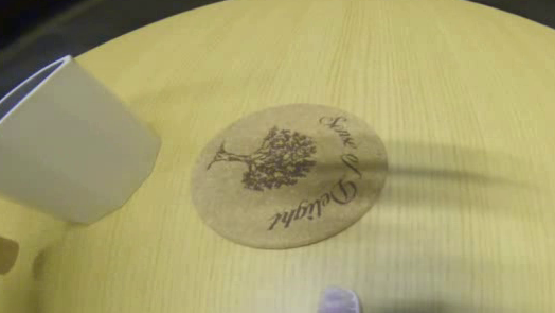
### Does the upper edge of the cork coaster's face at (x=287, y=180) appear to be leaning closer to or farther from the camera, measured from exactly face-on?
Farther from the camera

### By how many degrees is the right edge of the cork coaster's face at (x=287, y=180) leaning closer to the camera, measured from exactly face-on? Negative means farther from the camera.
11

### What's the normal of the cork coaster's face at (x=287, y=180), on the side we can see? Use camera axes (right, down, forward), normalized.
(-0.19, -0.58, -0.80)

